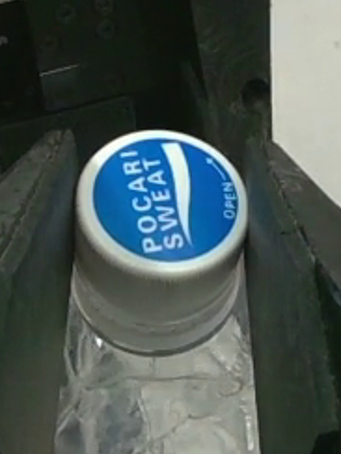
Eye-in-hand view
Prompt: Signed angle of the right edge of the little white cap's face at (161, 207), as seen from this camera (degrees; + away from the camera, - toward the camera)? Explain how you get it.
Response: Normal (right, down, forward): x=0.04, y=-0.37, z=-0.93
Result: 2

